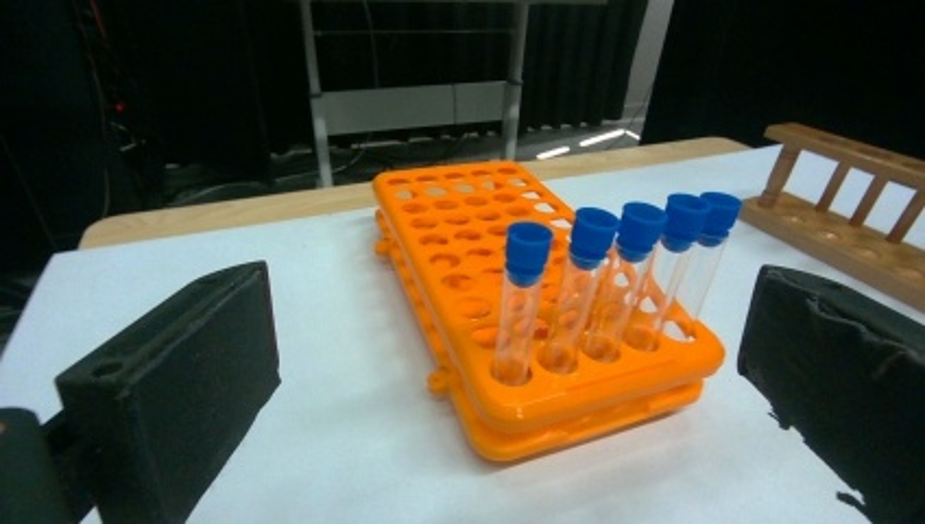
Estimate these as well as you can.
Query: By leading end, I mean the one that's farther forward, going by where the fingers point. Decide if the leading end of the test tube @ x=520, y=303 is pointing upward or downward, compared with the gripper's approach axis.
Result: downward
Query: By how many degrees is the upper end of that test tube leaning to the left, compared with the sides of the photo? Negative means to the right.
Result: -9
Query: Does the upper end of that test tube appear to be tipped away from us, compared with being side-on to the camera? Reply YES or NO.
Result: NO
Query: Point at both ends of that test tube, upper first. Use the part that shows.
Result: x=533, y=223 and x=507, y=385
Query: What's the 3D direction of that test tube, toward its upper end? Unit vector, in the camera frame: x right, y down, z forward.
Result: [0.04, -0.79, -0.62]
